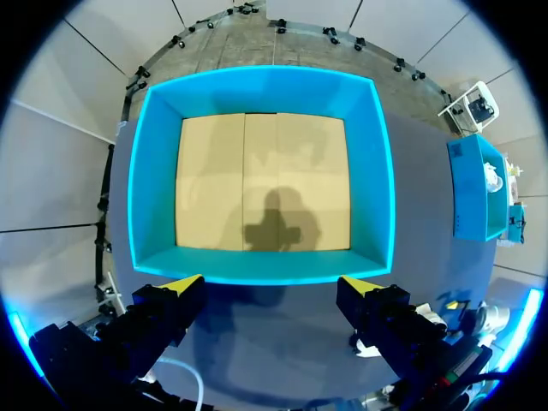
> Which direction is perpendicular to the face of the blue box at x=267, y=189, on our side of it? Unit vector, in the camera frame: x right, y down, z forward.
(0.01, -0.02, -1.00)
